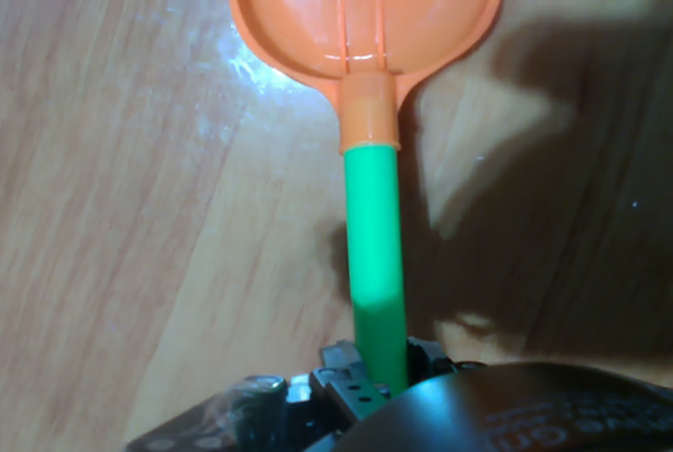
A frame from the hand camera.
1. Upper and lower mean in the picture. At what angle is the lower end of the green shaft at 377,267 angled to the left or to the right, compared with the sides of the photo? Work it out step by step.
Ends: lower 385,393; upper 369,145
Result: To the right by 4°
